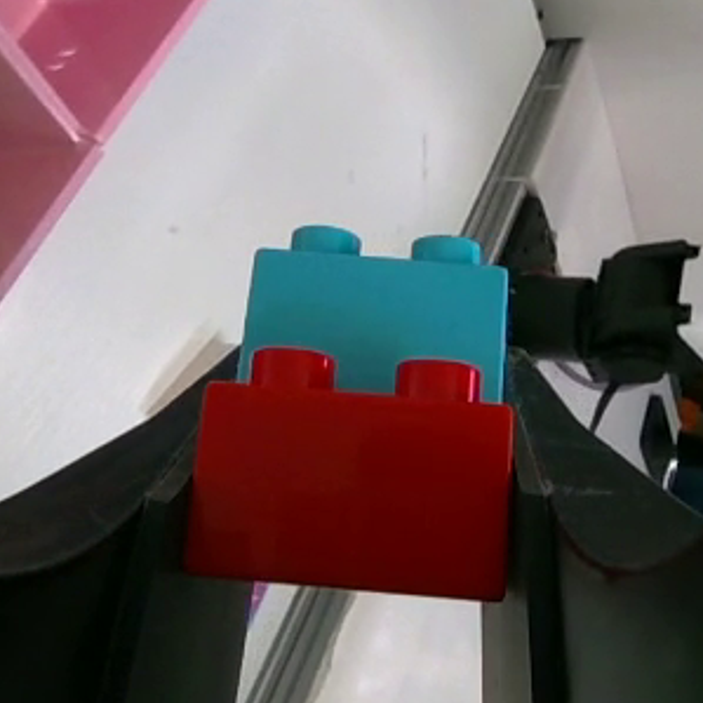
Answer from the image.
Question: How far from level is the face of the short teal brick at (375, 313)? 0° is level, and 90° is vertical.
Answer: 63 deg.

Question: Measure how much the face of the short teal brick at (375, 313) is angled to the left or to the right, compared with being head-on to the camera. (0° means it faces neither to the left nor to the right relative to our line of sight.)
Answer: To the left by 2 deg.

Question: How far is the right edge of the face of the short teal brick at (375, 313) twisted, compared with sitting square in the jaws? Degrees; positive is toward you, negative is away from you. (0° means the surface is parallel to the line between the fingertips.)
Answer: 0

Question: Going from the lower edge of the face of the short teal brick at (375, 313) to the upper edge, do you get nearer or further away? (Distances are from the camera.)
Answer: Further away.

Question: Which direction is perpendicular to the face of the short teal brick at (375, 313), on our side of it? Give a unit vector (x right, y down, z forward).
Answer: [-0.05, -0.23, -0.97]

